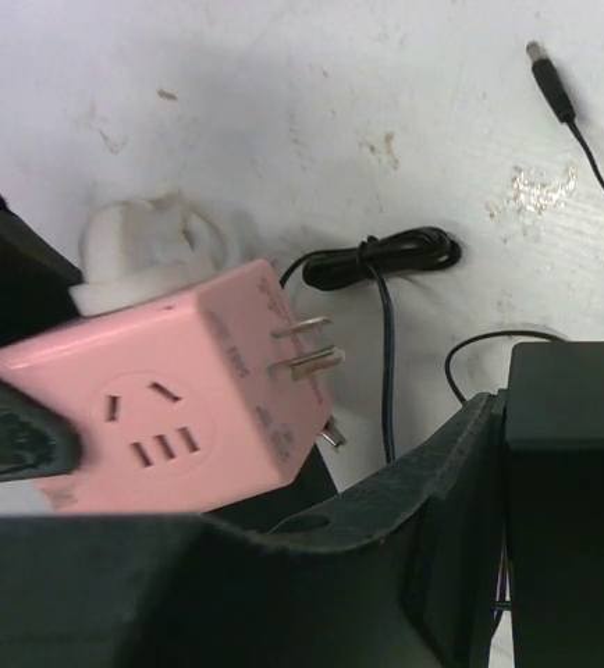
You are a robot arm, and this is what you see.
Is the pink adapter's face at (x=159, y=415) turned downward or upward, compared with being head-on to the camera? Down
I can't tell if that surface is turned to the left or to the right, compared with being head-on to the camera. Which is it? Left
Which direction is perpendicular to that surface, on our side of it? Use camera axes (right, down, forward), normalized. (-0.23, 0.29, -0.93)
